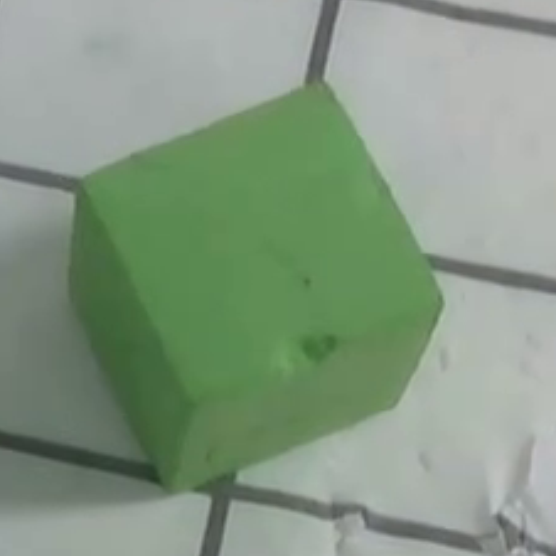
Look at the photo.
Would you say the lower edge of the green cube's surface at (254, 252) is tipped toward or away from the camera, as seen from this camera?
Toward.
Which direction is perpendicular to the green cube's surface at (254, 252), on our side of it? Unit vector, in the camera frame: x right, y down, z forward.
x=0.13, y=-0.41, z=-0.90
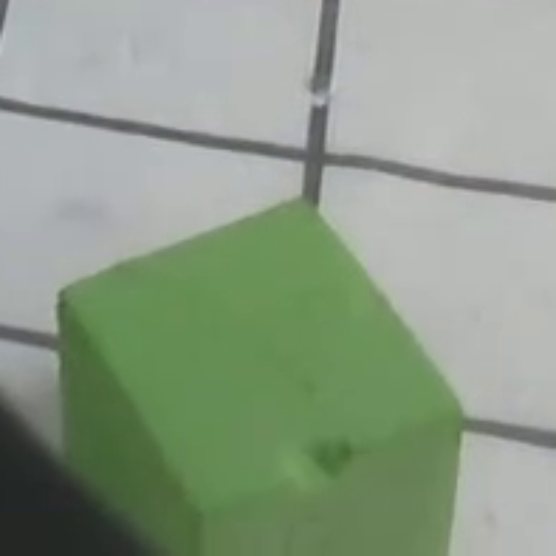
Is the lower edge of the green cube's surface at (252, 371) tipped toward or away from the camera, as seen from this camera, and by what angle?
35° toward.
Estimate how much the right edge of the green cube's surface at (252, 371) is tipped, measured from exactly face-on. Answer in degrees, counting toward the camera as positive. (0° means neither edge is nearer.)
-4
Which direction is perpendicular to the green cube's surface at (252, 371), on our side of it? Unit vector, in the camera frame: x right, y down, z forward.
x=0.06, y=-0.60, z=-0.80
